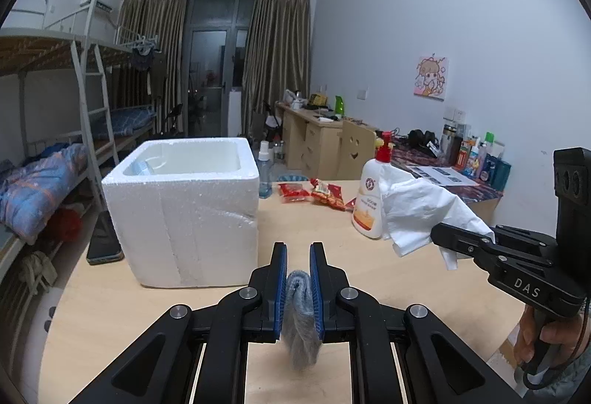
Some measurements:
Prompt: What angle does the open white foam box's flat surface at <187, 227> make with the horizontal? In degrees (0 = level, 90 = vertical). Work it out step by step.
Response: Normal (right, down, forward): [0.28, 0.49, -0.83]
Up: [0.09, -0.87, -0.48]
Result: 90 degrees

